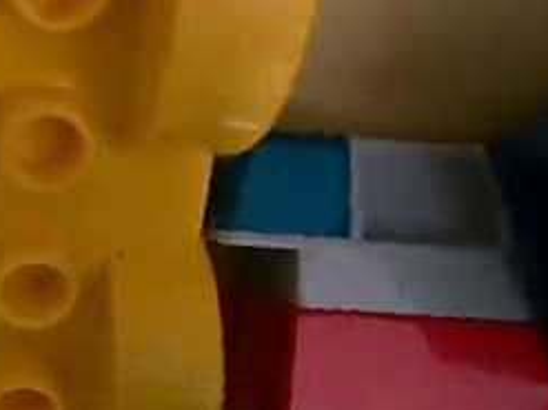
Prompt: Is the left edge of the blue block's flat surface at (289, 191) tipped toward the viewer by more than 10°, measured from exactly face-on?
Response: Yes

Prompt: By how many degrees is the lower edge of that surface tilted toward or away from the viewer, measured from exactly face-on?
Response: 12° toward the viewer

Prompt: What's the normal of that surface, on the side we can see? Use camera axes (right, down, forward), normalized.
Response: x=0.32, y=-0.18, z=-0.93

